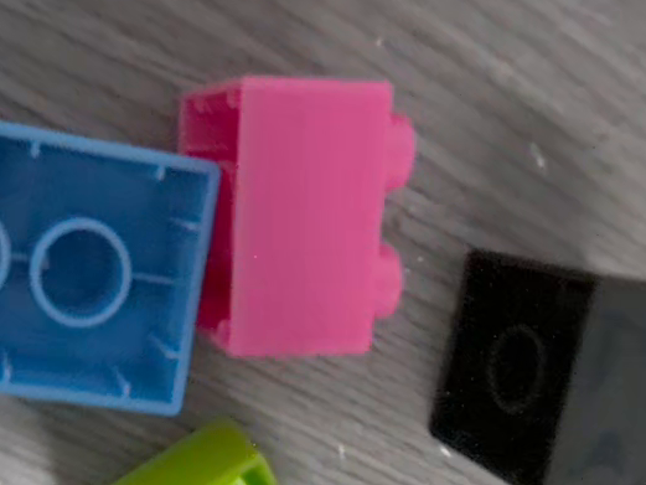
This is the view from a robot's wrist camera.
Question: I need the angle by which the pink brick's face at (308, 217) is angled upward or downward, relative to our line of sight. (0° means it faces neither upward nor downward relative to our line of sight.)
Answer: downward by 5°

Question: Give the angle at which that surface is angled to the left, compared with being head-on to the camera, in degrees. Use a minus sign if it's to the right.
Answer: -22

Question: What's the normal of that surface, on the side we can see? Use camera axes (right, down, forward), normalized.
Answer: [0.39, 0.11, -0.92]

